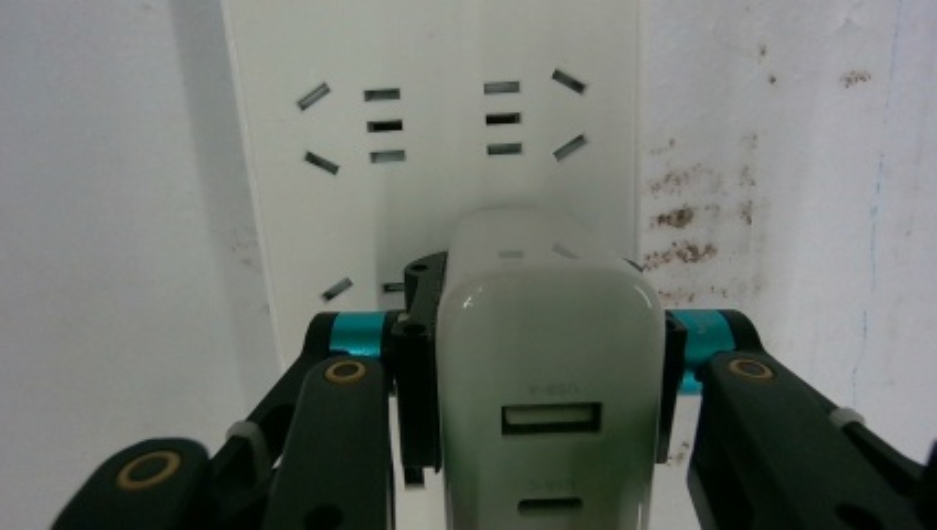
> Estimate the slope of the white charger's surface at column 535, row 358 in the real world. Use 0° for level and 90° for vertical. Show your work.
Normal (right, down, forward): x=0.04, y=0.26, z=-0.97
Up: x=0.04, y=0.22, z=-0.97
Result: 2°
